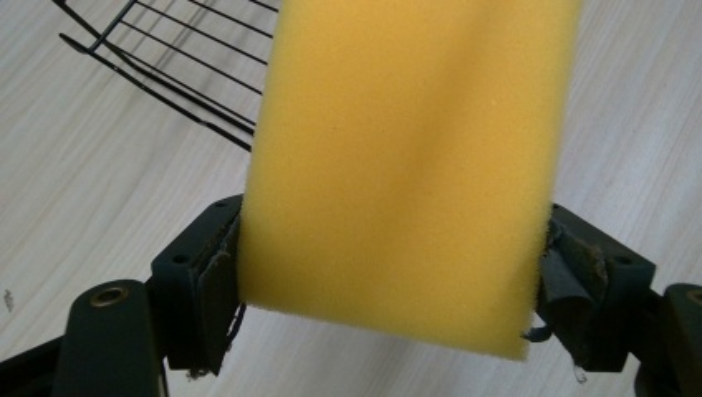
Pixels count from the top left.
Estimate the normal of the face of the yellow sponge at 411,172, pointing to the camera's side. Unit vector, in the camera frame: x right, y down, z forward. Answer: (-0.12, 0.02, -0.99)
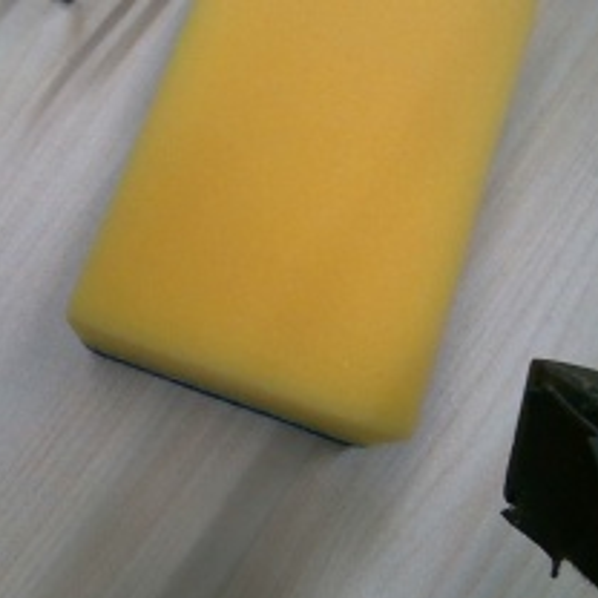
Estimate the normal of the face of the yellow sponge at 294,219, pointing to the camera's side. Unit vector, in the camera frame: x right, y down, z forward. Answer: (0.19, -0.26, -0.95)
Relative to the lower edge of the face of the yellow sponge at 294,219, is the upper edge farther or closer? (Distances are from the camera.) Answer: farther
